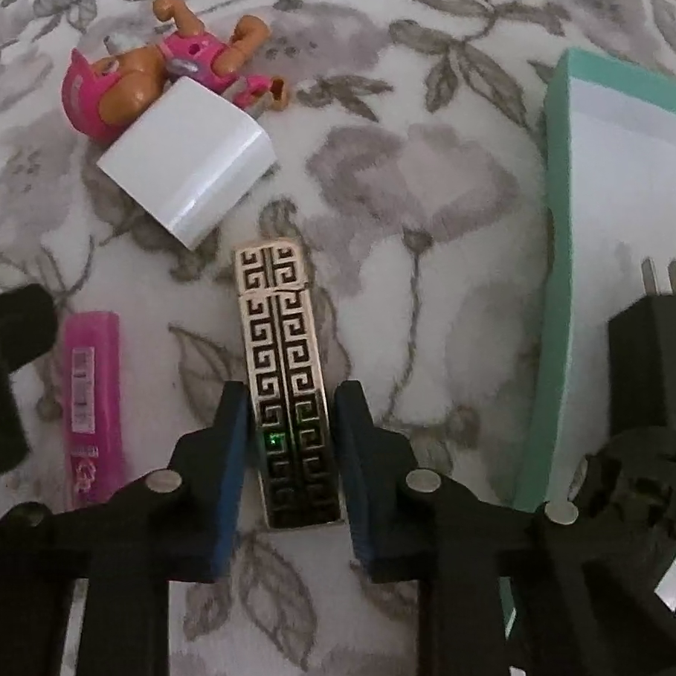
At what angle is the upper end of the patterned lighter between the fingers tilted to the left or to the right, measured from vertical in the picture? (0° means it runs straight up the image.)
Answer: 7° left.
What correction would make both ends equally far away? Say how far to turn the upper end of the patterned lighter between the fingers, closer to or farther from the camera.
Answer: Turn it 8° closer to the camera.
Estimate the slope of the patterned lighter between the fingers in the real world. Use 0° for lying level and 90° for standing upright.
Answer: 1°.
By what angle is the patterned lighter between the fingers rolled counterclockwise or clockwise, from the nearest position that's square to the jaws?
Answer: 9° CCW.
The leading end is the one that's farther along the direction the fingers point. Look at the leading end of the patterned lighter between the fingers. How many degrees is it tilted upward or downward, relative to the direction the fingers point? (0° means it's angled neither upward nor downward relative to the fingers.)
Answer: 54° up.
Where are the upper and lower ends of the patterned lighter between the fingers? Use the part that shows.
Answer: (x=267, y=240) and (x=305, y=526)
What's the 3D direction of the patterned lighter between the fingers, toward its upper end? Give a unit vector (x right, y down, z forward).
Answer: [-0.16, -0.97, 0.21]
